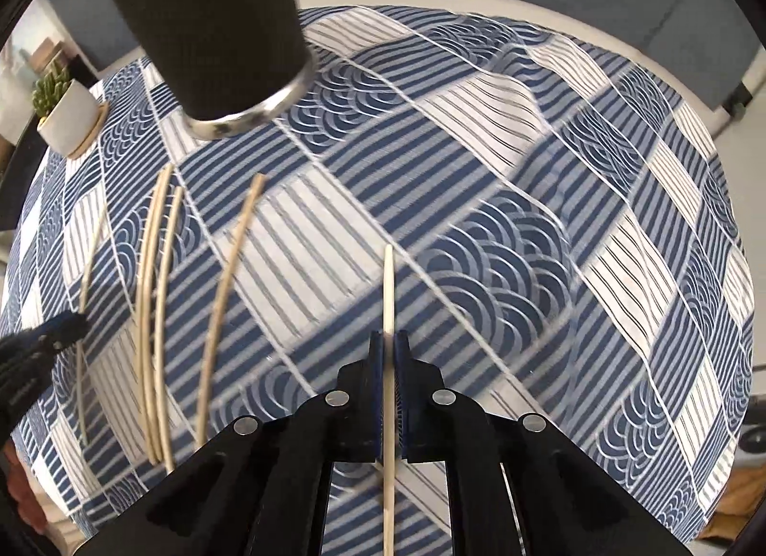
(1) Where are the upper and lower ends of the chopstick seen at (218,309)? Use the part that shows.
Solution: (261,174) and (199,448)
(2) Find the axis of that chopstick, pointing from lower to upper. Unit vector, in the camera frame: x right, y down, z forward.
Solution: x=0.17, y=-0.96, z=0.23
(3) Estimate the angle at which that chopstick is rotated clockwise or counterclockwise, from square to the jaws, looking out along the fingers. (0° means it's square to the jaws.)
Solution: Clockwise by 11 degrees
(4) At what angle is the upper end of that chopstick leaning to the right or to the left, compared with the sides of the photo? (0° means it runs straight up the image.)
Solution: To the right by 13 degrees
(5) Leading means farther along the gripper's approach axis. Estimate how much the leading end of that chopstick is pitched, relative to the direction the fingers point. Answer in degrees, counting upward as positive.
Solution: 60
